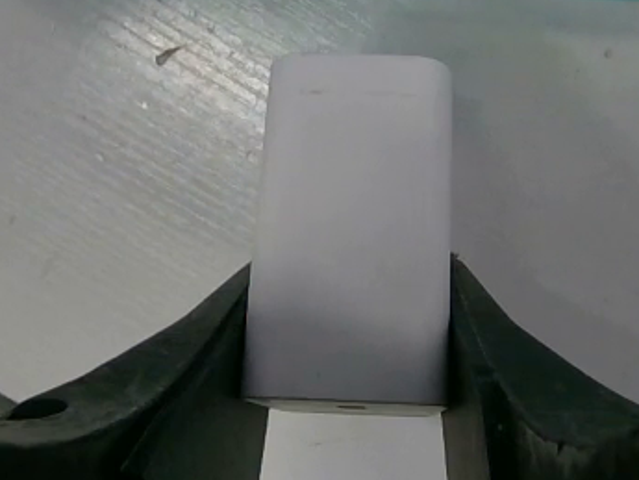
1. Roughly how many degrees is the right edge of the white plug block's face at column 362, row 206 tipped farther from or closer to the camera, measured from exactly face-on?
closer to the camera by 2°
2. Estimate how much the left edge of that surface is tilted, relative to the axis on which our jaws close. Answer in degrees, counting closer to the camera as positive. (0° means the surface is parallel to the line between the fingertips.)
1
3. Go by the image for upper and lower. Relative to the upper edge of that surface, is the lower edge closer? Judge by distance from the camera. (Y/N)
Y
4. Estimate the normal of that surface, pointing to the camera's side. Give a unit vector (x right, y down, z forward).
[-0.08, -0.15, -0.99]
